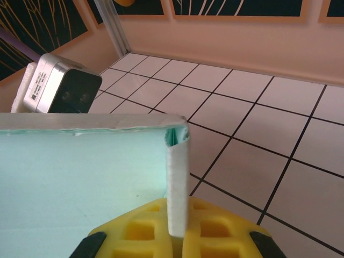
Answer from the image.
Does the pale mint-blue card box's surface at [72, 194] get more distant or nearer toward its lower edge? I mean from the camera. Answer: More distant
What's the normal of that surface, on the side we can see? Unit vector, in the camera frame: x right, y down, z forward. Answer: x=-0.03, y=0.33, z=-0.94
